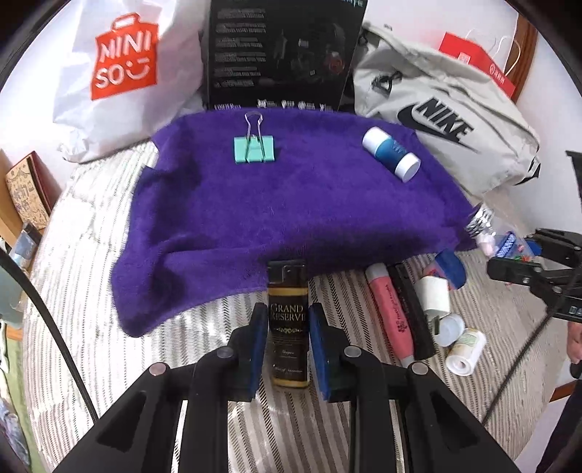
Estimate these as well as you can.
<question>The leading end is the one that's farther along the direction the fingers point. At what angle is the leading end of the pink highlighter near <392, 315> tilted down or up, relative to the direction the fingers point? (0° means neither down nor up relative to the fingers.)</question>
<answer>45° up.</answer>
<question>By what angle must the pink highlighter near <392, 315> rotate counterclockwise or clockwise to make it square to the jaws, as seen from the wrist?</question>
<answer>Turn it 18° clockwise.</answer>
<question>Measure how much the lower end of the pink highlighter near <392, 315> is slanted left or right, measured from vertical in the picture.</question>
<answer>19° right.</answer>
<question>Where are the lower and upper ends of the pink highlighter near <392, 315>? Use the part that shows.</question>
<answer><408, 366> and <372, 264></answer>
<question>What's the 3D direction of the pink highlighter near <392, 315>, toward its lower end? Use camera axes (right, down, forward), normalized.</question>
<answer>(0.23, 0.81, -0.53)</answer>
